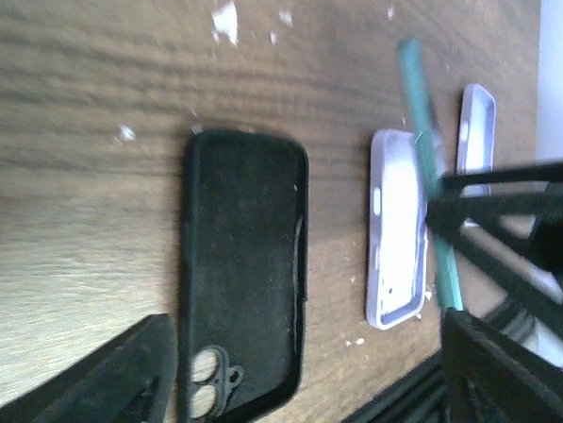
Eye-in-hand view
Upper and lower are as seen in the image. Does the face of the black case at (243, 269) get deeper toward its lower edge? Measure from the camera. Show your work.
Normal (right, down, forward): x=0.67, y=0.08, z=-0.74
Result: Yes
